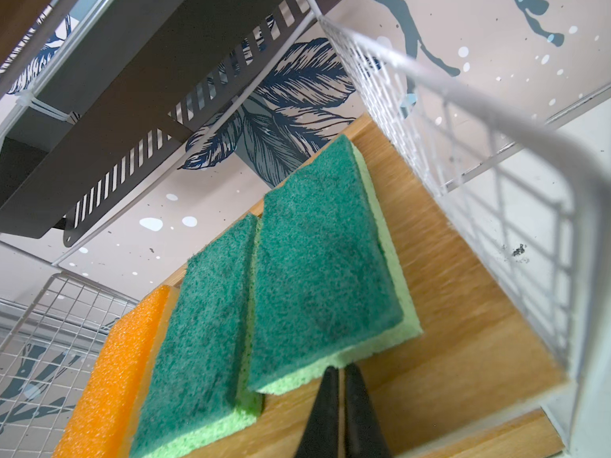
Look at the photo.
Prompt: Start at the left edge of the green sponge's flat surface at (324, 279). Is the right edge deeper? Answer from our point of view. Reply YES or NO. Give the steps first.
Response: Normal (right, down, forward): x=-0.63, y=-0.52, z=-0.58
Result: NO

